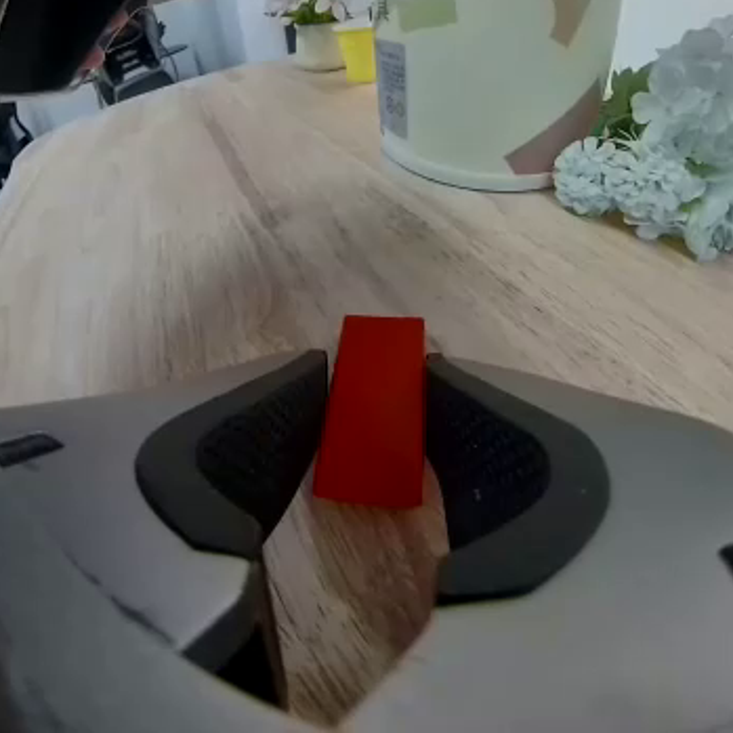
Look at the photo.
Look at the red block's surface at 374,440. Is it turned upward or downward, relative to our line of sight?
up
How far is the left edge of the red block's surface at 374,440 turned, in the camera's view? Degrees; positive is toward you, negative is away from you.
0
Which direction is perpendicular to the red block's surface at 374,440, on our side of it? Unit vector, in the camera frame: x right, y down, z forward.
[-0.02, -0.58, -0.82]
